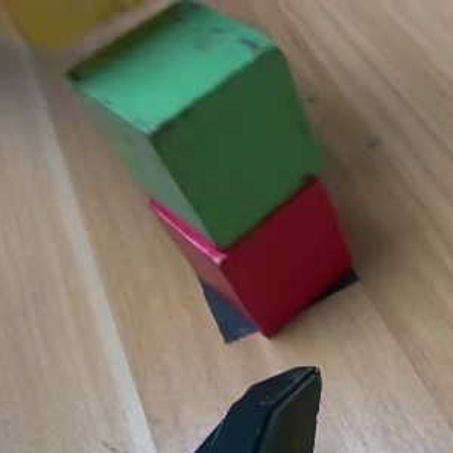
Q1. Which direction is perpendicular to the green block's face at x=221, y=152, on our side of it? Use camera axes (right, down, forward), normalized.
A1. [0.51, 0.38, -0.77]

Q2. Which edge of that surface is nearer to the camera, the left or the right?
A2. the left edge

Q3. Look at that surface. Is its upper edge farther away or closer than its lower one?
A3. closer

